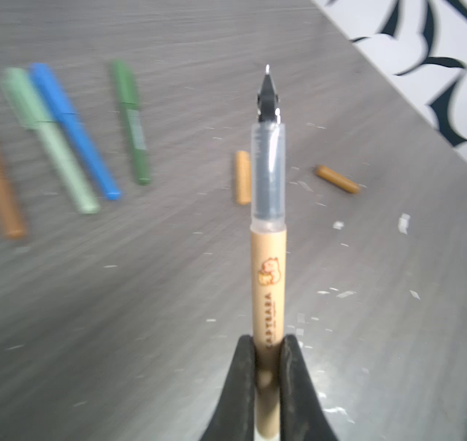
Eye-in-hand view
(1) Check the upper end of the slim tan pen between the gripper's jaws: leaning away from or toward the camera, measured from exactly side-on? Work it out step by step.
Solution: Ends: upper [268, 65]; lower [268, 439]
Axis, lower to upper (right, down, forward): x=-0.03, y=-0.97, z=-0.24
Result: Toward the camera.
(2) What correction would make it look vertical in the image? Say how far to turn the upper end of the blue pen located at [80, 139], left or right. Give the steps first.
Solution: Ends: upper [34, 63]; lower [116, 199]
Result: Turn it 31° right.
